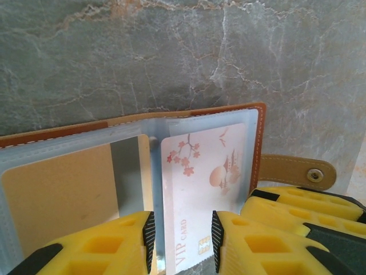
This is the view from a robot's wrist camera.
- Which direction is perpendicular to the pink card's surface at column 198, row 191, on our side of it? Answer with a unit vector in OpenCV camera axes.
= [0.55, 0.26, -0.79]
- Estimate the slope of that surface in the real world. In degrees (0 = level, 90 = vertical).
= 7°
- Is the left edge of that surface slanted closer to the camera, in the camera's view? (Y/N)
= Y
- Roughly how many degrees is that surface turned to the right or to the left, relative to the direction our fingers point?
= 34° right
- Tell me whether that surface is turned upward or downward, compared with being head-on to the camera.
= down
